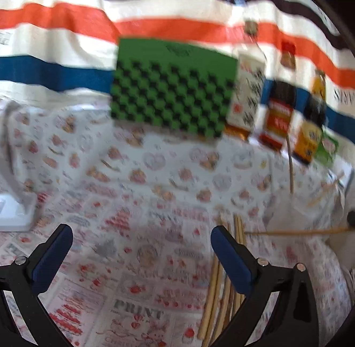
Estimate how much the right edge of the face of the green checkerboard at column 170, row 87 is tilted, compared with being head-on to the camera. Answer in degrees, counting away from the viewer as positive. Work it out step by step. Normal (right, down, forward): [0.00, 0.50, -0.87]
Result: -1
